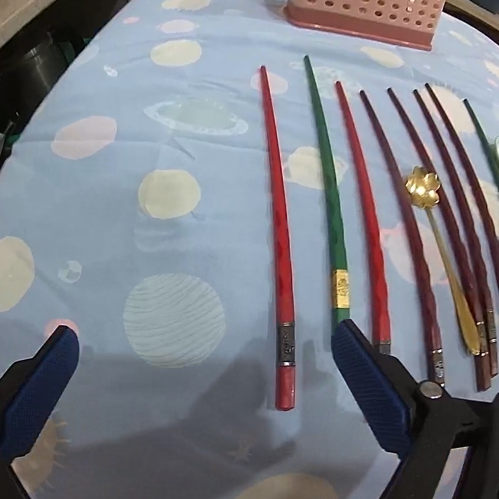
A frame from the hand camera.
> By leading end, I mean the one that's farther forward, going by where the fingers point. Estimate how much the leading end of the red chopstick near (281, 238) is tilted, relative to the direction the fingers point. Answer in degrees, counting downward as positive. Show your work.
Ends: upper (262, 66); lower (285, 410)
Axis, lower to upper (right, down, forward): x=-0.01, y=-0.91, z=0.42
Fingers: x=-0.15, y=-0.32, z=0.94
Result: -47
